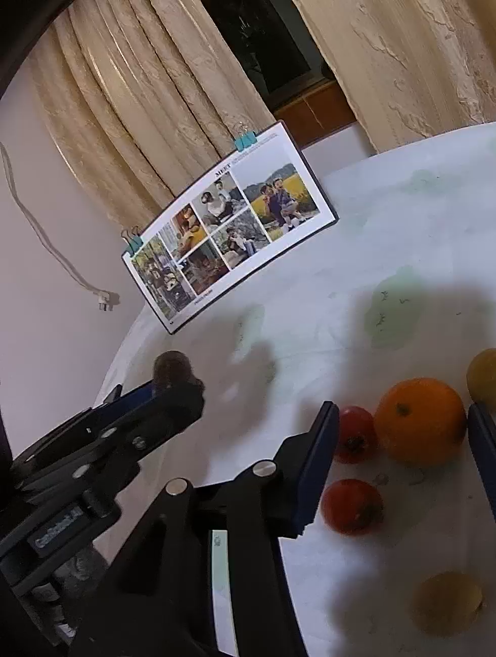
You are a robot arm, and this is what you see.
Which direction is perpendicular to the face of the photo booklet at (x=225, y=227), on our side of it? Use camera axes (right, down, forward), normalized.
x=-0.29, y=0.43, z=-0.86
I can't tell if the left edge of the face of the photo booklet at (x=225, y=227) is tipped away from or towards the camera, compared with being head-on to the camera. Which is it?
Away
